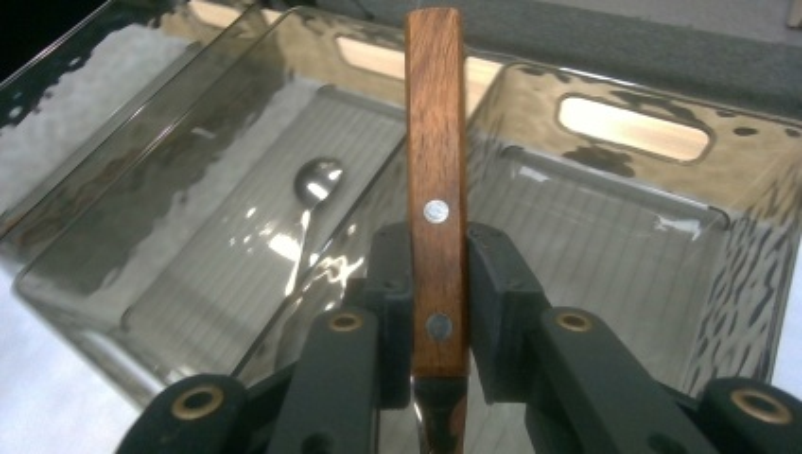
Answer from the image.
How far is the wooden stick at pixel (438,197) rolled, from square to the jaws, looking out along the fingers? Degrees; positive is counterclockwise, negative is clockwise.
1
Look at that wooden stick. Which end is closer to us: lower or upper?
The lower end
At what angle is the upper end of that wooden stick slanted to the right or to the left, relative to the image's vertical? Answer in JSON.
{"direction": "left", "degrees": 1}
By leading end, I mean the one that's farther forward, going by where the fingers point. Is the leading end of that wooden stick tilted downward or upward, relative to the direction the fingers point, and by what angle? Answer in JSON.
{"direction": "up", "degrees": 65}
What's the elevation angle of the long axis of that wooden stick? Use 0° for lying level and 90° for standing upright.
22 degrees
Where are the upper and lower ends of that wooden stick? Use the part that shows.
(435,8) and (441,376)
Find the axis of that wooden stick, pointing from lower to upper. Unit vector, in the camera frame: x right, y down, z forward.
(-0.01, -0.99, 0.13)
